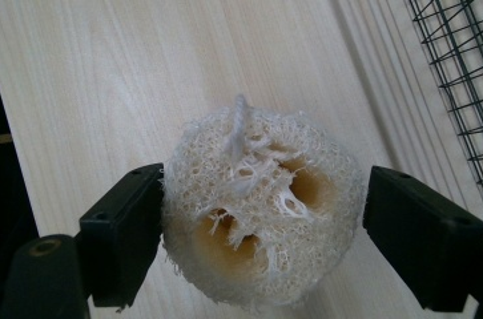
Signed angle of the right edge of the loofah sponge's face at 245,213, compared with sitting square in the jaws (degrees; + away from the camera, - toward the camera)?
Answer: -1
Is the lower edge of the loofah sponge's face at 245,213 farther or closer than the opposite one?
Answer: Farther
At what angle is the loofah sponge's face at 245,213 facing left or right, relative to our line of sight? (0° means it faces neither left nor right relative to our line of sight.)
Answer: Right by 1 degree
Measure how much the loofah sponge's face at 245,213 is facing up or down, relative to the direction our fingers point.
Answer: Up by 9 degrees
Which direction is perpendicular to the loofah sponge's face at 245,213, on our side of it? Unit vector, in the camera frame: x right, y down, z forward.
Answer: x=0.00, y=0.16, z=-0.99
